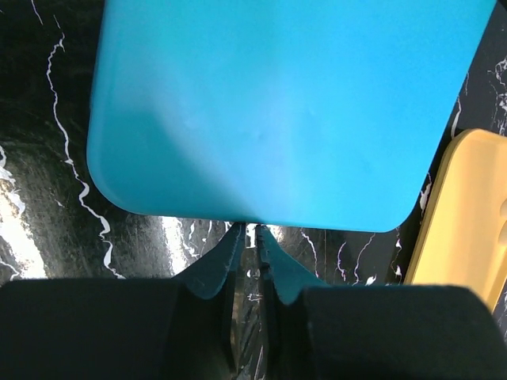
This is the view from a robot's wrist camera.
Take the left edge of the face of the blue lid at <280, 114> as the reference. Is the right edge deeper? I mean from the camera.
Yes
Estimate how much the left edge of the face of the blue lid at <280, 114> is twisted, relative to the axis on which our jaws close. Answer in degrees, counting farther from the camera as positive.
-23
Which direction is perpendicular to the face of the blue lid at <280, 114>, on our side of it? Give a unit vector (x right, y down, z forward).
(0.39, 0.27, -0.88)
